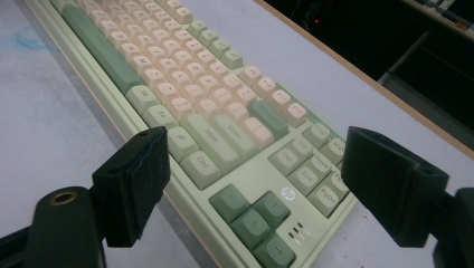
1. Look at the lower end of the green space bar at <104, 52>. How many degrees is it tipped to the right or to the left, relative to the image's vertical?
Right by 39 degrees
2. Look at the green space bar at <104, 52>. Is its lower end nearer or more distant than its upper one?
Nearer
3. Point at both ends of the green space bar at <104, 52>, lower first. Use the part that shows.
<134, 89> and <67, 6>
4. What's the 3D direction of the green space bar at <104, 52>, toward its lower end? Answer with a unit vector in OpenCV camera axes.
[0.65, 0.68, -0.34]
